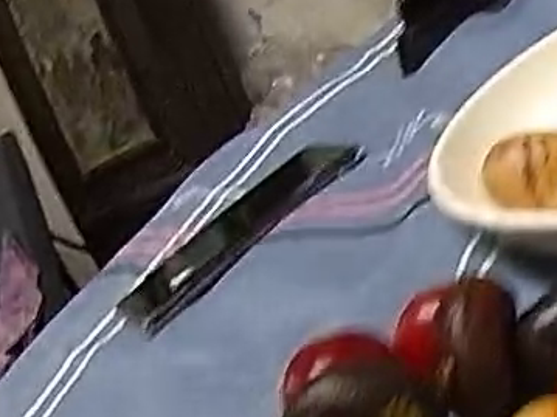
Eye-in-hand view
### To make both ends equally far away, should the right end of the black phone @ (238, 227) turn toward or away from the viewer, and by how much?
Turn it toward the viewer by 14 degrees.

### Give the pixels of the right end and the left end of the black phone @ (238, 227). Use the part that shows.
(351, 138) and (130, 323)

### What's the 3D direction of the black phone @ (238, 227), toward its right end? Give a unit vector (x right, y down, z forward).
[0.77, -0.58, 0.29]

